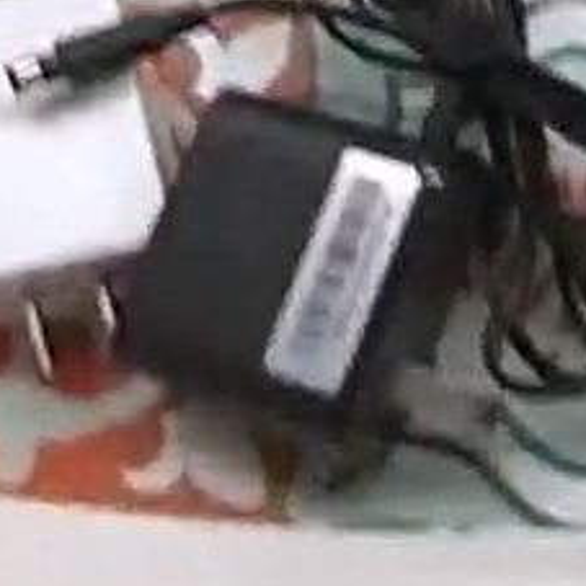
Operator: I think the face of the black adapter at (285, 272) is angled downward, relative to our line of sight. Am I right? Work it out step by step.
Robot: Normal (right, down, forward): (-0.34, -0.19, -0.92)
Result: No.
